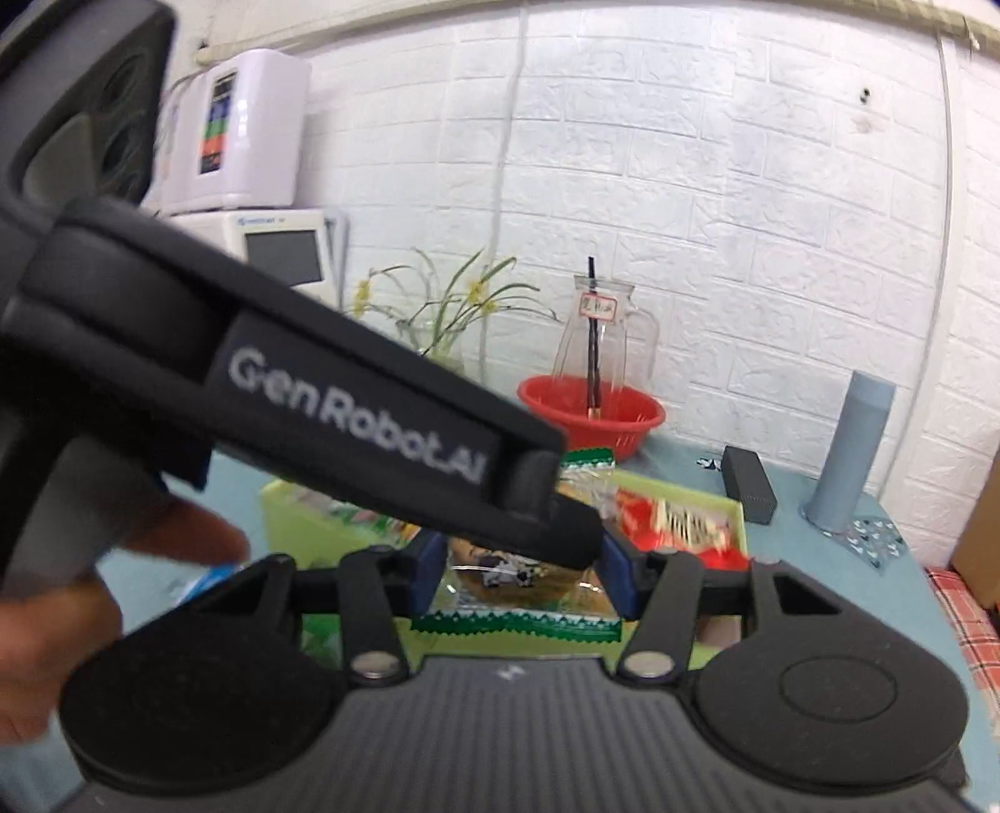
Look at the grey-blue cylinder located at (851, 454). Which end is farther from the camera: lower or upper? lower
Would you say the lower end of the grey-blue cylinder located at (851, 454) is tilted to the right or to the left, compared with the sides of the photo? left
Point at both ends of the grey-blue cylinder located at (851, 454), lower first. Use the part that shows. (824, 530) and (872, 376)
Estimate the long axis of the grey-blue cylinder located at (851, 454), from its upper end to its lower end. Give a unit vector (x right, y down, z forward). [-0.10, 0.95, 0.29]
